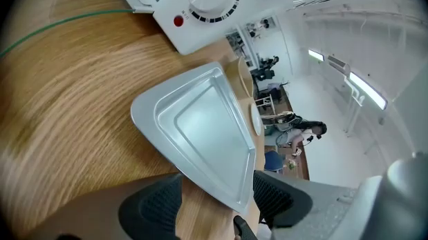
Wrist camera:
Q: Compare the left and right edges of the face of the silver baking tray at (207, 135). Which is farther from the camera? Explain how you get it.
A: Normal (right, down, forward): (0.81, -0.19, -0.56)
Result: right
